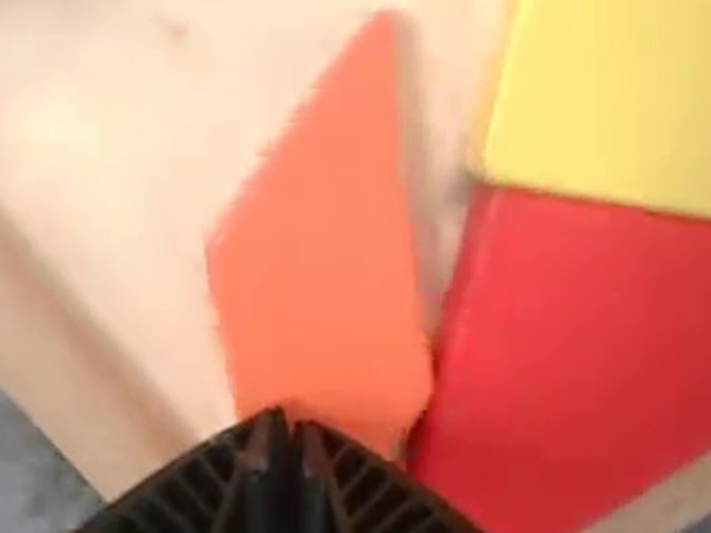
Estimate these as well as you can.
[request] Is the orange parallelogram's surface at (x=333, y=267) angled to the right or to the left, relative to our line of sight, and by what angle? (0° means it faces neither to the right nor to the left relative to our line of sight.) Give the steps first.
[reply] Normal (right, down, forward): [0.07, 0.28, -0.96]
Result: Right by 3 degrees.
